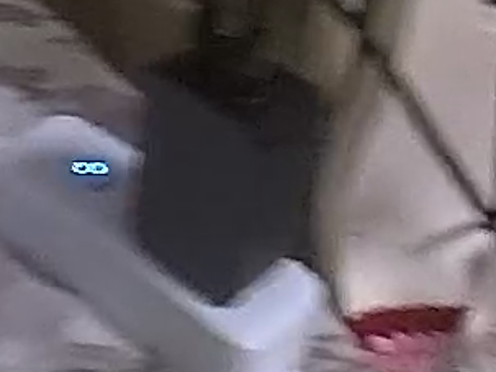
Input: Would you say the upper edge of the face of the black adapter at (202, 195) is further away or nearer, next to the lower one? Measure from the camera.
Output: Nearer.
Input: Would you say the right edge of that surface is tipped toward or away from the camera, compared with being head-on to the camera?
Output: Toward.
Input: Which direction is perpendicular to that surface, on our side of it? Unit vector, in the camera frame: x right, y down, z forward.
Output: (-0.52, 0.43, -0.74)
